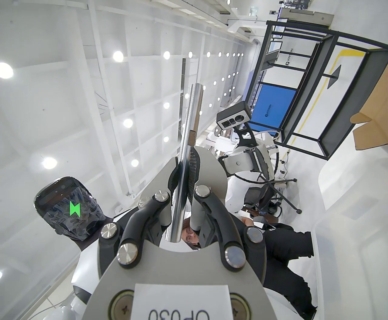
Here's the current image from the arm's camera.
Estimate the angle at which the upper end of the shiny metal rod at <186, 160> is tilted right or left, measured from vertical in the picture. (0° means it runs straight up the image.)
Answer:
Right by 9 degrees
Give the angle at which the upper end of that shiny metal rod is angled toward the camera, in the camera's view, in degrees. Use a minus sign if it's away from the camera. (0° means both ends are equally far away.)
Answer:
-4
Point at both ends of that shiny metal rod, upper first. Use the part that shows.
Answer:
<197, 83> and <172, 242>
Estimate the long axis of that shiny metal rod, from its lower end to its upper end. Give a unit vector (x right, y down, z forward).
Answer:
(0.15, -0.99, 0.07)
